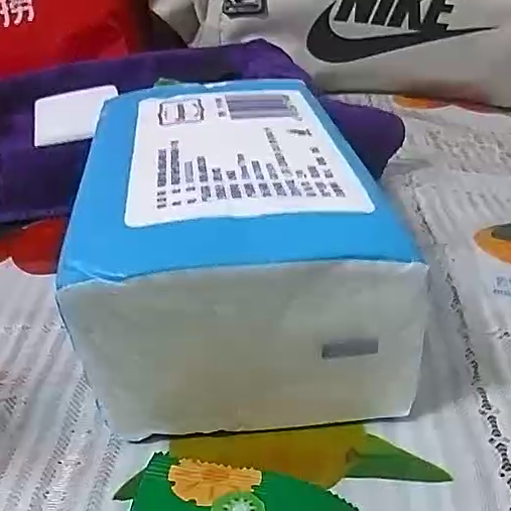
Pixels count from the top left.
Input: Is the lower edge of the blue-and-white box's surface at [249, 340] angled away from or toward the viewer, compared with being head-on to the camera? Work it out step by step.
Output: Normal (right, down, forward): (0.11, 0.50, -0.86)
Result: Away from the viewer
